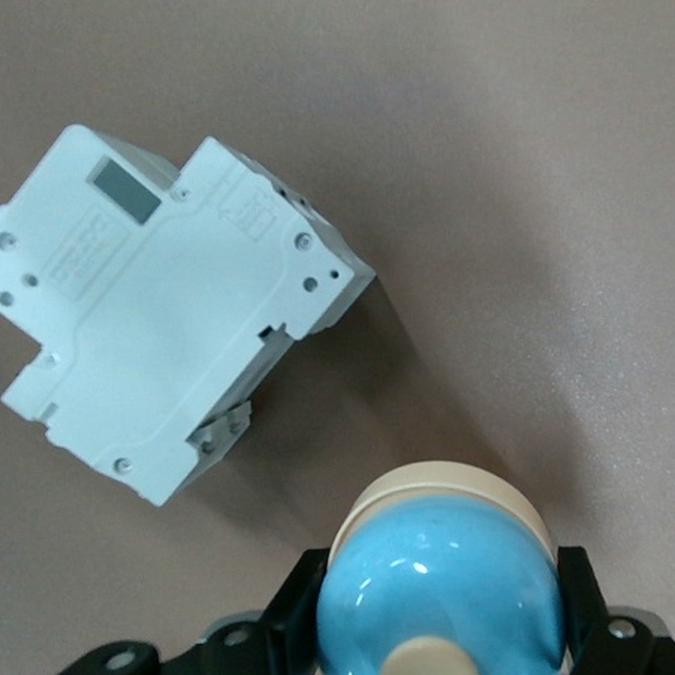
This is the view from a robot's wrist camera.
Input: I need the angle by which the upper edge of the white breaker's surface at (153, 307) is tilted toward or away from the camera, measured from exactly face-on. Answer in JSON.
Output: {"direction": "toward", "degrees": 4}
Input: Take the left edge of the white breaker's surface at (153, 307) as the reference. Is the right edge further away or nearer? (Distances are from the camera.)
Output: nearer
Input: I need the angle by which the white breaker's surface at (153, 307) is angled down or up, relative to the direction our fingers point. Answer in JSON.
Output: {"direction": "down", "degrees": 1}
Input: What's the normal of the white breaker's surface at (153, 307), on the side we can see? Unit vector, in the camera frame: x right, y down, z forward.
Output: (-0.20, 0.10, -0.97)
